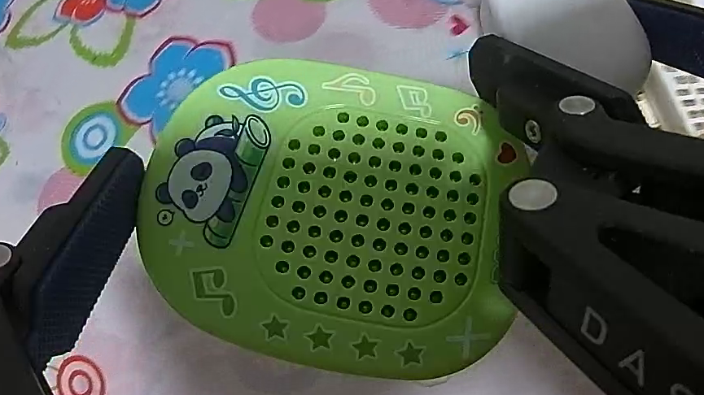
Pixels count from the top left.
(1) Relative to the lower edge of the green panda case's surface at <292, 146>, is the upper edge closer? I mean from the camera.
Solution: No
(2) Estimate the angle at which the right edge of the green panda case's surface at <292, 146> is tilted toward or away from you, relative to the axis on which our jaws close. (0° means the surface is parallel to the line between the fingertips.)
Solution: Toward by 1 deg
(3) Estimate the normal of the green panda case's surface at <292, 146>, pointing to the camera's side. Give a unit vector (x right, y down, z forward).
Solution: (0.03, -0.28, -0.96)
